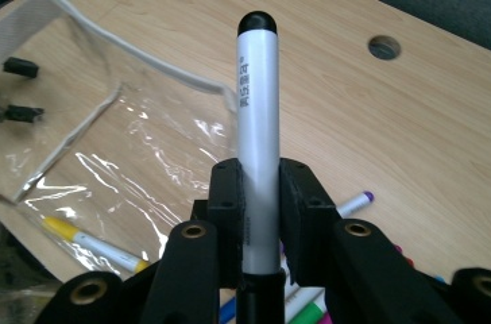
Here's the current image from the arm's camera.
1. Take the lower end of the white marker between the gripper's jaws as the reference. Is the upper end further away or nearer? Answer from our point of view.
Further away.
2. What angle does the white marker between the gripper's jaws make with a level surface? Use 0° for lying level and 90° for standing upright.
17 degrees.
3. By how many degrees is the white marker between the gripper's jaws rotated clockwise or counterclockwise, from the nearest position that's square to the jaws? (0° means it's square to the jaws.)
Counterclockwise by 2 degrees.
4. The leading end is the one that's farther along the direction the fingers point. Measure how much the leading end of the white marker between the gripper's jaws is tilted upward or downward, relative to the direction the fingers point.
Upward by 66 degrees.
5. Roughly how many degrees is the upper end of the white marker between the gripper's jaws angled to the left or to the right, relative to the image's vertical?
To the left by 2 degrees.
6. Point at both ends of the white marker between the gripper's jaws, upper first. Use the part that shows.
255,12 and 264,273
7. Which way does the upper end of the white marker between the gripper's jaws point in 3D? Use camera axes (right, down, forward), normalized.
x=-0.03, y=-0.99, z=0.10
